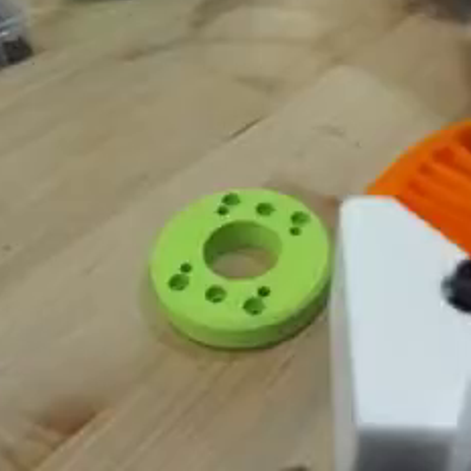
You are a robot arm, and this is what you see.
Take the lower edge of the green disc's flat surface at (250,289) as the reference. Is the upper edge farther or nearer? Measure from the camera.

Farther

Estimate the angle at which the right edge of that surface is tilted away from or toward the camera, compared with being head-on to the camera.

Toward by 5°

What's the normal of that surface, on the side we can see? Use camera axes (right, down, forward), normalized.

x=-0.08, y=-0.67, z=-0.74

